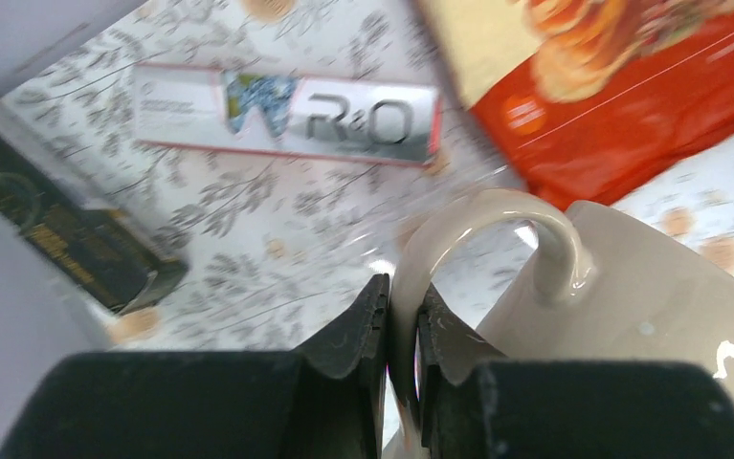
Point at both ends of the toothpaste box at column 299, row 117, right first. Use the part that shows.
column 439, row 133 and column 132, row 98

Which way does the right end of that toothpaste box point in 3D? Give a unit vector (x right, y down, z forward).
x=0.99, y=0.12, z=-0.12

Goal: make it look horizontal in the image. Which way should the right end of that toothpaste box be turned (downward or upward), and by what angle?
turn it up by 7 degrees

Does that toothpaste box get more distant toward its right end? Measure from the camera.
no

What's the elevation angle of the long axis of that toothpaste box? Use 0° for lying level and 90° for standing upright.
1 degree

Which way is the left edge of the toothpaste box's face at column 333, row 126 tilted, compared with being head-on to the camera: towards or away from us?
away

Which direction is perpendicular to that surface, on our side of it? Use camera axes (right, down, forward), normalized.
x=-0.14, y=0.09, z=-0.99

